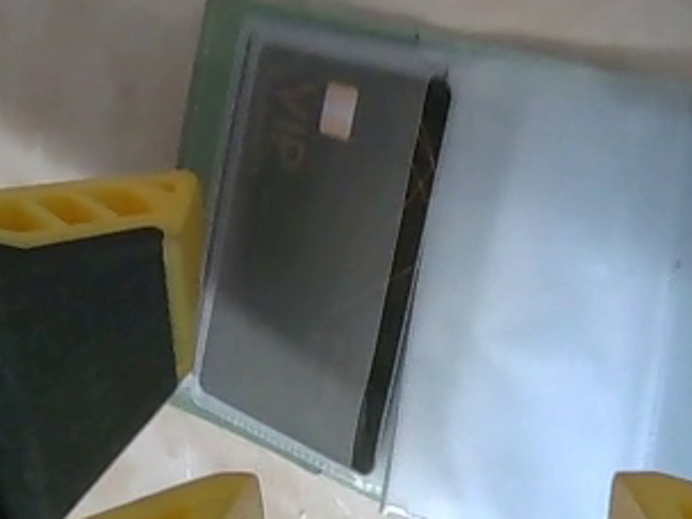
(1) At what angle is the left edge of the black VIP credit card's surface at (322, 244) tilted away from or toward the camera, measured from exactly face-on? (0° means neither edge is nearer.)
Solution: 39 deg away
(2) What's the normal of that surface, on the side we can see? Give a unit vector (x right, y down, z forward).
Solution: [-0.60, 0.08, -0.79]
